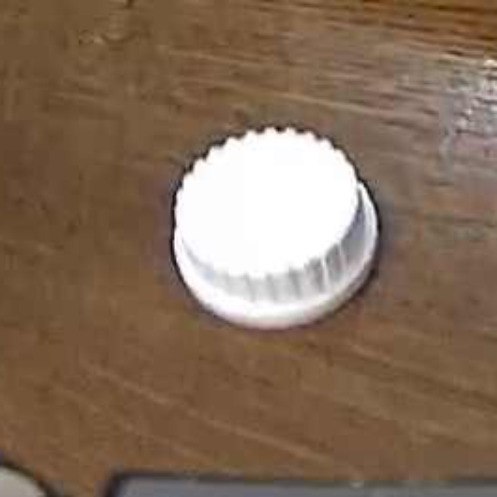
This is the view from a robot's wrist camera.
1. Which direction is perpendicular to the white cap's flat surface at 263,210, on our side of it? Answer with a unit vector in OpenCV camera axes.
[-0.16, -0.52, -0.84]
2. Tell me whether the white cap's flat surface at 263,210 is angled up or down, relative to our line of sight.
Up
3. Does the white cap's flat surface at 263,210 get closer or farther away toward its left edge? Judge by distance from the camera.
Farther away
